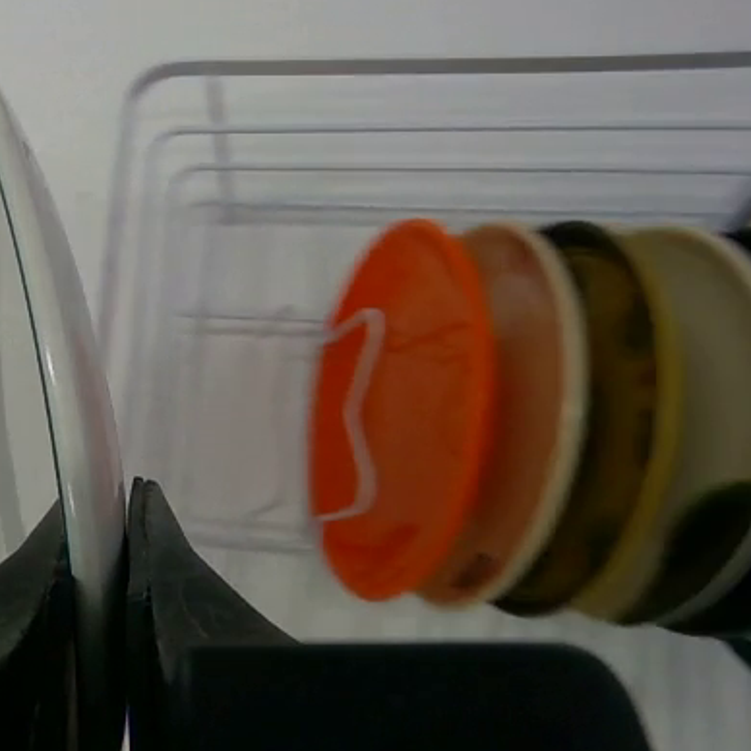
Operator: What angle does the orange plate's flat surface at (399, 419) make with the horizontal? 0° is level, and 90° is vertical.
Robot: 68°
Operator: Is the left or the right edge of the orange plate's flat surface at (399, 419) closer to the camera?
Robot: right
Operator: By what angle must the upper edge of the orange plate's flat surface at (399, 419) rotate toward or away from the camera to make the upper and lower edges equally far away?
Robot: turn it toward the camera by 6°
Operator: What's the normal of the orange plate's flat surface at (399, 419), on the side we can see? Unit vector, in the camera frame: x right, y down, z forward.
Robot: [-0.88, -0.07, -0.46]
